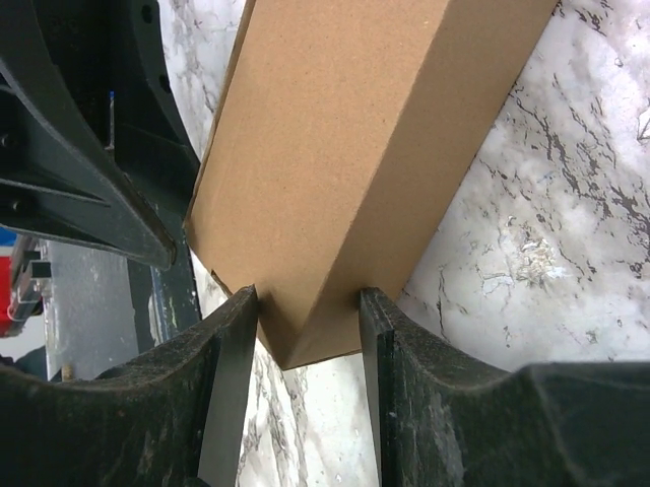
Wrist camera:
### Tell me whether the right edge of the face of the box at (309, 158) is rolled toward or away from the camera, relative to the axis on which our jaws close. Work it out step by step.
Normal (right, down, forward): [-0.70, -0.01, -0.71]
Line between the fingertips: [1.00, -0.01, 0.01]
Result: toward the camera

